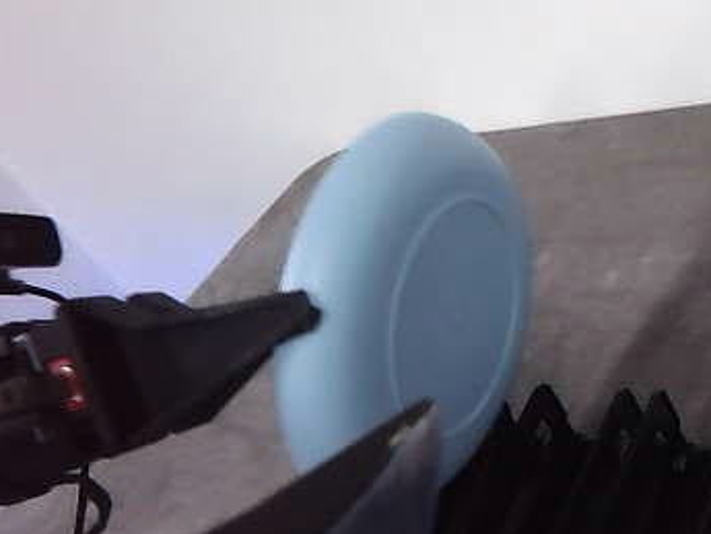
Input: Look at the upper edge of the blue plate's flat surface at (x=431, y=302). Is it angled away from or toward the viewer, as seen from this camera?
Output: toward
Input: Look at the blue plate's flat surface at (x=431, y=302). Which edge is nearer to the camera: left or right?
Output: left
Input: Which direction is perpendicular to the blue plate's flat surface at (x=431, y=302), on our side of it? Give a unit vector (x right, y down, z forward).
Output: (0.74, 0.14, -0.66)
